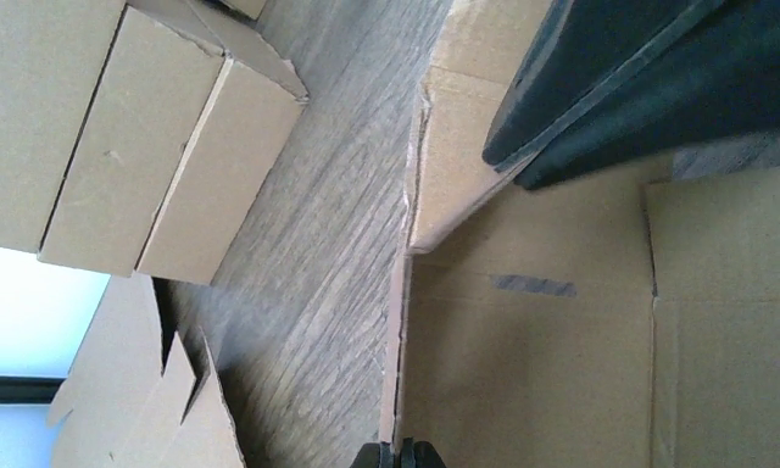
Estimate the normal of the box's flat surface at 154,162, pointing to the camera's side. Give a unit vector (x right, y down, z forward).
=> (0.50, 0.52, -0.70)
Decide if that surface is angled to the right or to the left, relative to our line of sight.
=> to the right
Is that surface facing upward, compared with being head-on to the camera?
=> no
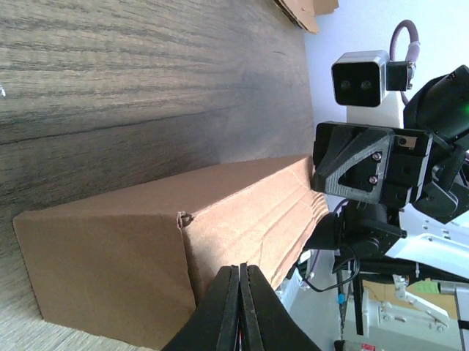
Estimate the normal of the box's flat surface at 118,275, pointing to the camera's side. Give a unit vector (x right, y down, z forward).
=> (-0.45, 0.20, -0.87)
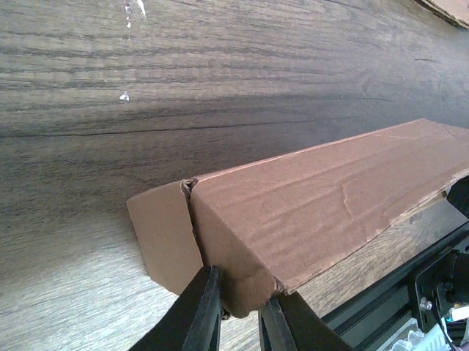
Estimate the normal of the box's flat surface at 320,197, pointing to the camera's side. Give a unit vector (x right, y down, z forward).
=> (0.12, -0.81, -0.58)
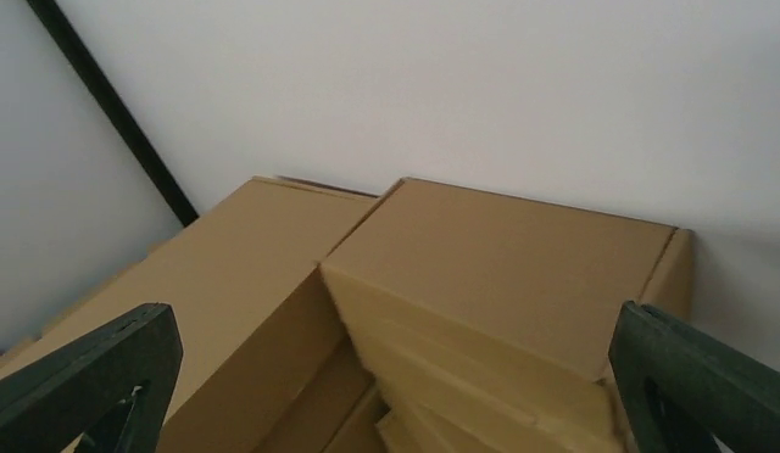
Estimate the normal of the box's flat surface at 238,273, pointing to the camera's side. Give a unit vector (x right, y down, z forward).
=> (-0.32, -0.75, -0.58)
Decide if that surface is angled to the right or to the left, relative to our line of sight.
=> to the left
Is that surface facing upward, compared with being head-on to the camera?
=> yes
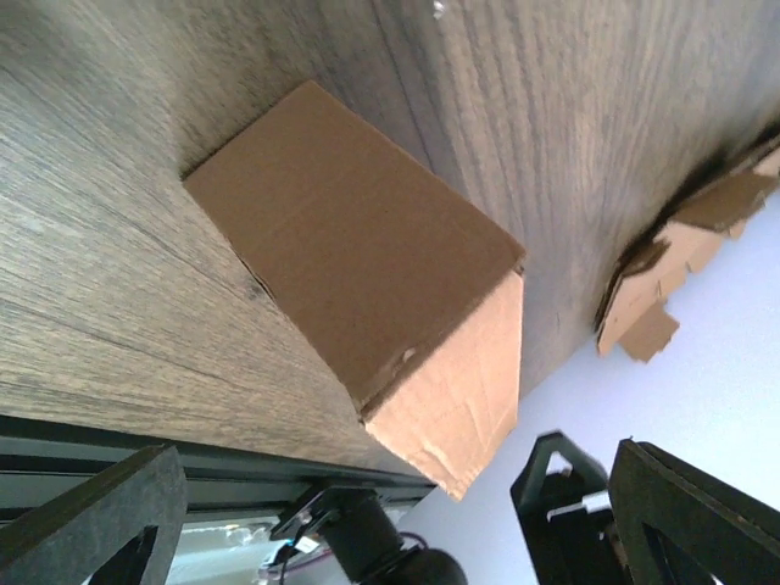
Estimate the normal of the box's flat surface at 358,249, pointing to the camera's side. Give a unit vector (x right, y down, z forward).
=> (-0.23, -0.42, -0.88)
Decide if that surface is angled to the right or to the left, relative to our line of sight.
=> to the left
